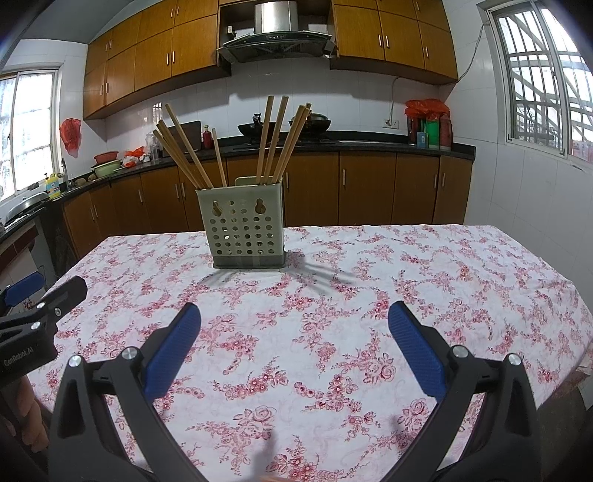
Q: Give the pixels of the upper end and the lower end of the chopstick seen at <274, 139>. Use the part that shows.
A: <286, 95> and <264, 183>
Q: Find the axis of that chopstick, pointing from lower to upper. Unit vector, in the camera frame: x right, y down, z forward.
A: (0.26, -0.69, -0.68)
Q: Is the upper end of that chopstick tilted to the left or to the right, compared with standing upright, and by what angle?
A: 16 degrees to the right
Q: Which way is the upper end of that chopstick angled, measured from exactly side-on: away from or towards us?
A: Towards us
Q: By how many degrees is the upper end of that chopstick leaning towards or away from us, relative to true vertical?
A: 20 degrees towards us
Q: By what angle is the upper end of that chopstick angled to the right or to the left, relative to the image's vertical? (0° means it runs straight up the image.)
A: 14 degrees to the right
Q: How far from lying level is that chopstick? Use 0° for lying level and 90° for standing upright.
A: 66 degrees
